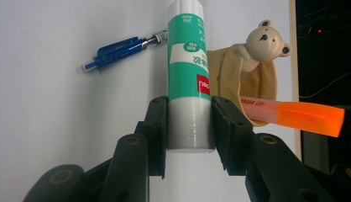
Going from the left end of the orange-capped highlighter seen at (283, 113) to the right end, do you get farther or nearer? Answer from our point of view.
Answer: nearer
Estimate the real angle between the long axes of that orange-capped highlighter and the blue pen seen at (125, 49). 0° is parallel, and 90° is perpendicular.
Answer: 89°
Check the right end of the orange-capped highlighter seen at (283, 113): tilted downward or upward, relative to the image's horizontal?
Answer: down
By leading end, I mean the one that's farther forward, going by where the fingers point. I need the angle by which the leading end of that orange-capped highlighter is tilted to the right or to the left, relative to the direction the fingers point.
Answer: 41° left
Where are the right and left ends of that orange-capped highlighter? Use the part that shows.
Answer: (342, 123) and (238, 105)
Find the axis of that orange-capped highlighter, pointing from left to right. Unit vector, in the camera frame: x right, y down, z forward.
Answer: x=0.67, y=0.15, z=-0.73
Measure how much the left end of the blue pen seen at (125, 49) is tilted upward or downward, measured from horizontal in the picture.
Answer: 20° down
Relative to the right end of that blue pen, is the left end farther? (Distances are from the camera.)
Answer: no
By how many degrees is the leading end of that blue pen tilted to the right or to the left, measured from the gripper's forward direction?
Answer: 48° right
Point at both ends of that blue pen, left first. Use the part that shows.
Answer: (80, 66) and (168, 33)
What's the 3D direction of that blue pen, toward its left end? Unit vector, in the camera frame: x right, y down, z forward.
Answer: x=-0.71, y=0.46, z=-0.54
